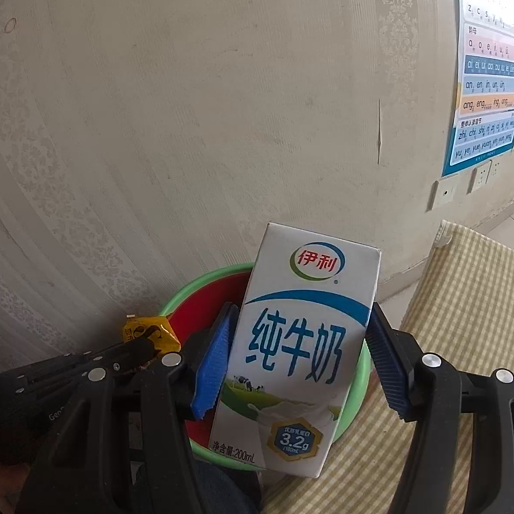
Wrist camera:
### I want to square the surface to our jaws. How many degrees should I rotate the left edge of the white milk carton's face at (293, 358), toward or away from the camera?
turn it 3° toward the camera

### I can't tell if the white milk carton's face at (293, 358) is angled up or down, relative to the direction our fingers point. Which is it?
up

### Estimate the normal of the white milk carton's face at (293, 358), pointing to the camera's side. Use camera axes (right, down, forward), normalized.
(-0.20, -0.23, -0.95)

